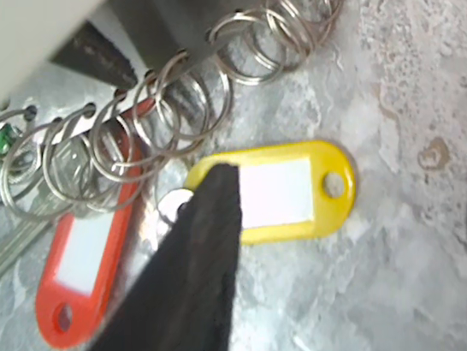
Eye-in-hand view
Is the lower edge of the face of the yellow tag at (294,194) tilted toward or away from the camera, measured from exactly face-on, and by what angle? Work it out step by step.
Normal (right, down, forward): [-0.31, 0.08, -0.95]
Result: 6° away from the camera
